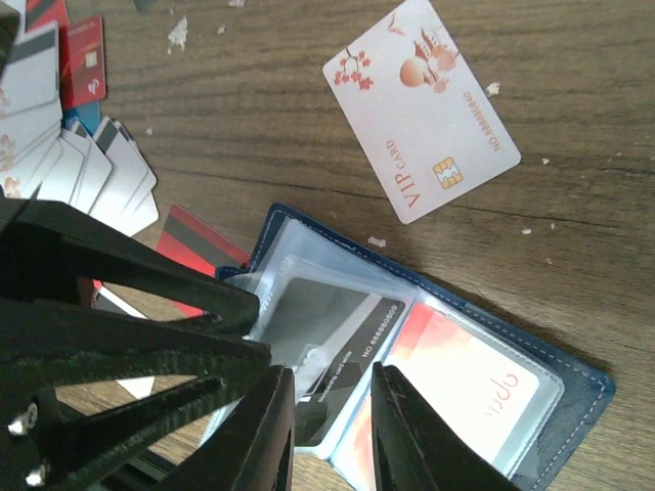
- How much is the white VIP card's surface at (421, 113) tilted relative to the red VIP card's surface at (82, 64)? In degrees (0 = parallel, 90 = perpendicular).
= 0 degrees
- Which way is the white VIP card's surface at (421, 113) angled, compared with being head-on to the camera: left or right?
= left
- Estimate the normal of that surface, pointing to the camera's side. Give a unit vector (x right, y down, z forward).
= x=-0.43, y=0.04, z=-0.90
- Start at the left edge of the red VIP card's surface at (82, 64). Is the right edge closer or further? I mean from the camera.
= closer
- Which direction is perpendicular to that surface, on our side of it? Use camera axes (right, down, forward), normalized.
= x=-0.43, y=0.04, z=-0.90
